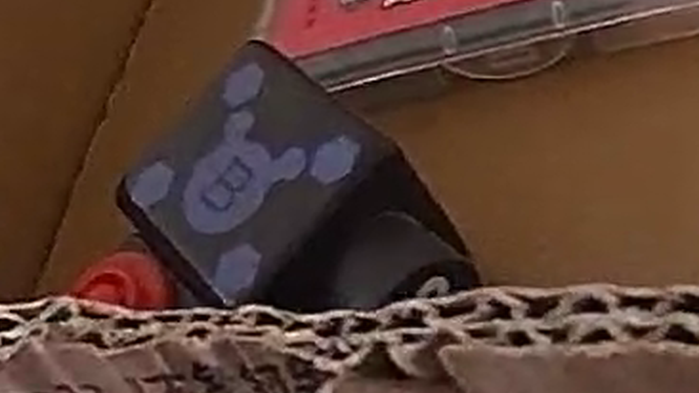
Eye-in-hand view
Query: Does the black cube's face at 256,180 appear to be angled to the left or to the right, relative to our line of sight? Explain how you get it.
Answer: Normal (right, down, forward): x=-0.44, y=-0.55, z=-0.71
Result: To the left
